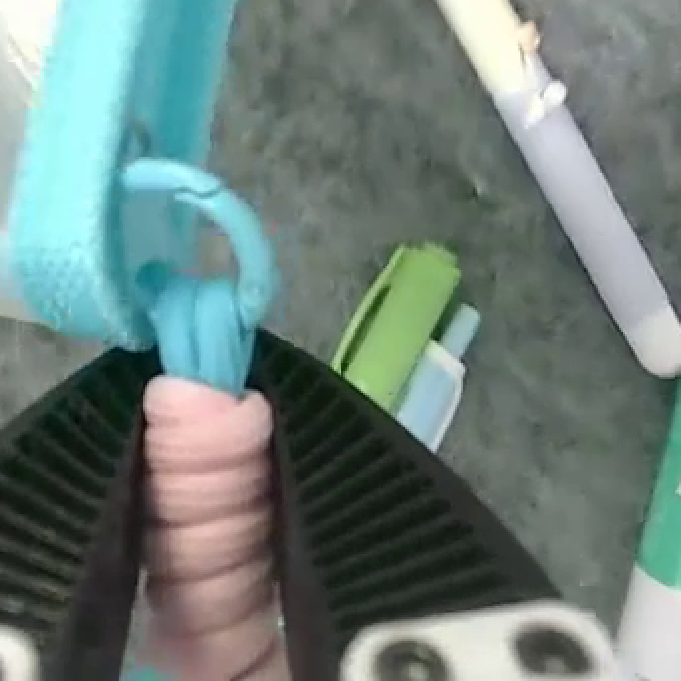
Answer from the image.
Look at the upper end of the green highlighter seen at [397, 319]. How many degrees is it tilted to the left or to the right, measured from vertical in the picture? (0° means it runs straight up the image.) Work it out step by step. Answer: Ends: upper [436, 245]; lower [358, 393]
Result: 28° right.
